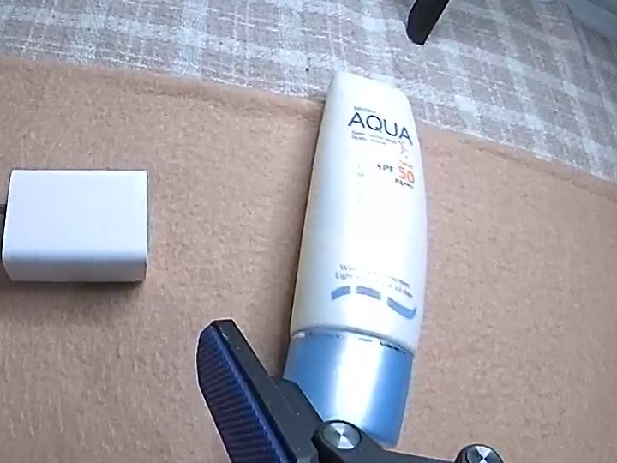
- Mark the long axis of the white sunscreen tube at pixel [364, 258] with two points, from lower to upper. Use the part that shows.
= [339, 443] and [362, 71]
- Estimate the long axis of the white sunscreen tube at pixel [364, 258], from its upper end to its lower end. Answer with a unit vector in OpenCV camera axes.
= [-0.09, 0.85, -0.52]
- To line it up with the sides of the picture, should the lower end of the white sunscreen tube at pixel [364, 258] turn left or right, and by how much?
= Turn it 4 degrees right.
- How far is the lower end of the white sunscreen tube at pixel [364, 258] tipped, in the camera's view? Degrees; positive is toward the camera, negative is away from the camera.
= 33
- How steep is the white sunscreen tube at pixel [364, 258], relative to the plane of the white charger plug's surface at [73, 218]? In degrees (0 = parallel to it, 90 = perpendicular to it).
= 5 degrees.
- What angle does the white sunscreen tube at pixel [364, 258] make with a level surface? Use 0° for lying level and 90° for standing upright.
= 3 degrees.
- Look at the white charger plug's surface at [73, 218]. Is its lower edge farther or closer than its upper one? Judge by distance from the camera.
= Closer.
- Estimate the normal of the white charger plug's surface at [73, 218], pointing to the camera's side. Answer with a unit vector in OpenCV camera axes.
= [0.31, -0.40, -0.86]
